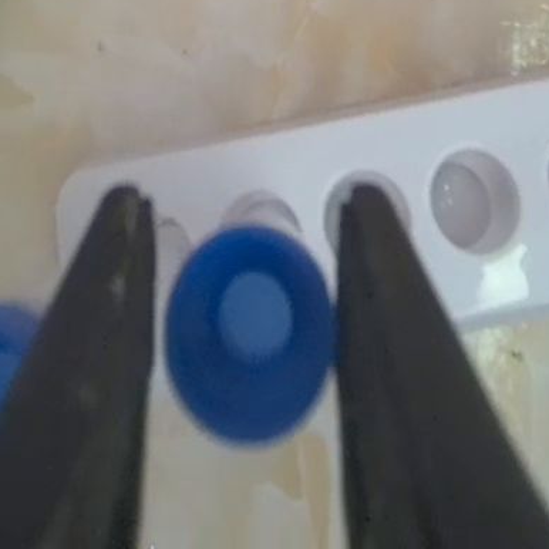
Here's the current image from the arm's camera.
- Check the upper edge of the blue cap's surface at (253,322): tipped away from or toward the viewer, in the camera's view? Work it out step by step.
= Normal (right, down, forward): x=0.01, y=0.12, z=-0.99
Result: Toward the viewer.
